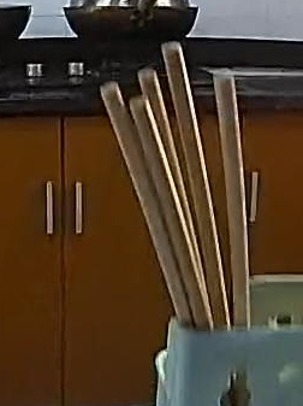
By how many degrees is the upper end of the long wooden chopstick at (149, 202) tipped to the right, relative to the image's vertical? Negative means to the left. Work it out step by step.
Ends: upper (107, 80); lower (186, 324)
Result: -18
